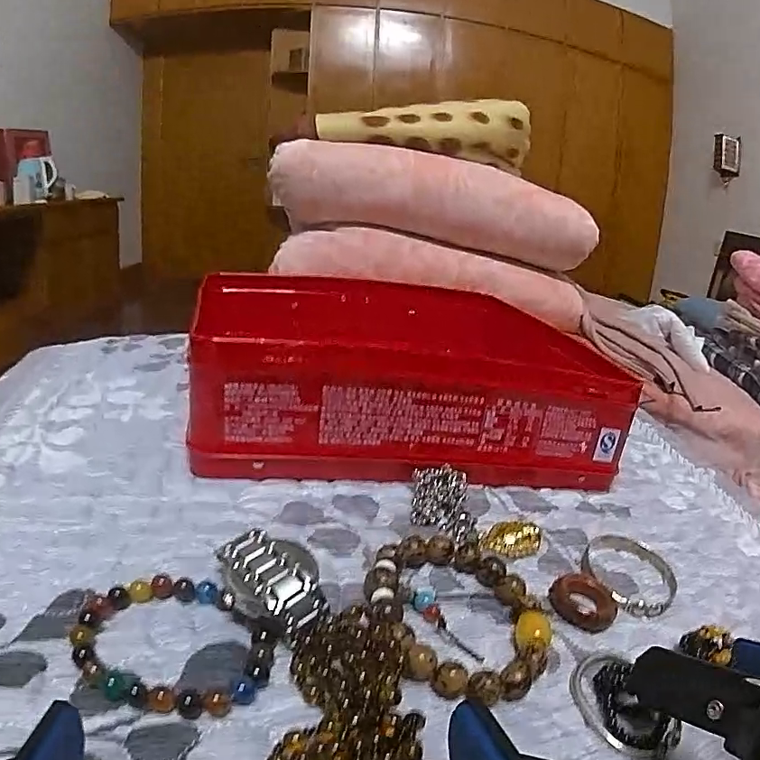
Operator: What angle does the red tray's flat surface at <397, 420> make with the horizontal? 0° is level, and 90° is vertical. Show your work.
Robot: Normal (right, down, forward): (0.24, 0.31, -0.92)
Up: (0.13, -0.95, -0.30)
Result: 89°.
